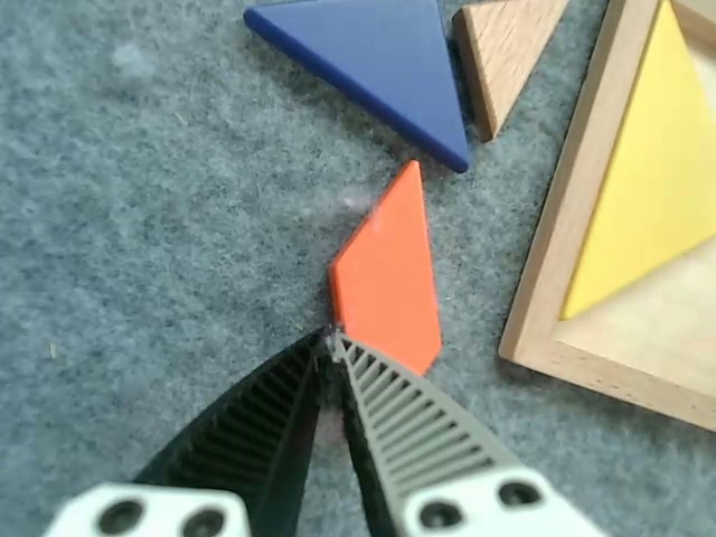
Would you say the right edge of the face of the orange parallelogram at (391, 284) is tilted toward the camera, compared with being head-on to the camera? no
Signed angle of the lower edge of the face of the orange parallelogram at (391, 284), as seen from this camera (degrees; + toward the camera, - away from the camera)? -4
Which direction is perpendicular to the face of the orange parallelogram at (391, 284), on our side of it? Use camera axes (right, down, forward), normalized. [0.26, 0.03, -0.96]
